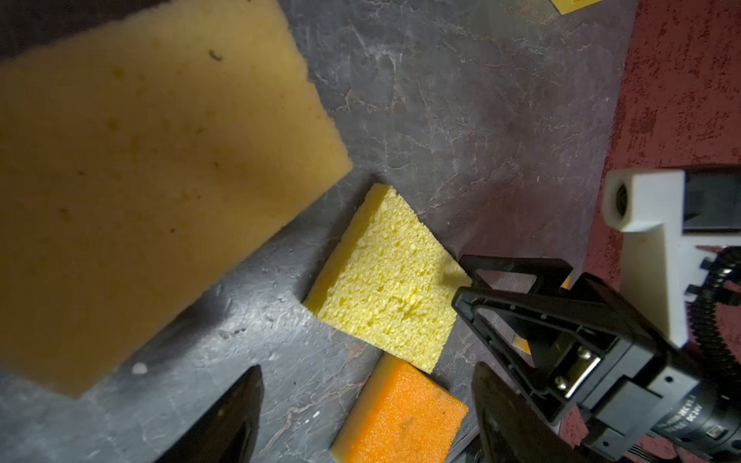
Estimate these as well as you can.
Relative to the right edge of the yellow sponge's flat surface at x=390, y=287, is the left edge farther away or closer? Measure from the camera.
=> Closer.
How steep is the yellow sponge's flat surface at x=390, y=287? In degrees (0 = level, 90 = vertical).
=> 0°.
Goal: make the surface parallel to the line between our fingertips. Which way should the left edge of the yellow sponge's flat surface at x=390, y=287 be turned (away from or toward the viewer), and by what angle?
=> Turn it away from the viewer by 36°.
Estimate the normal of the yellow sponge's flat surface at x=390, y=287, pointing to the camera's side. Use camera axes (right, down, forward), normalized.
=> (0.61, 0.18, -0.77)
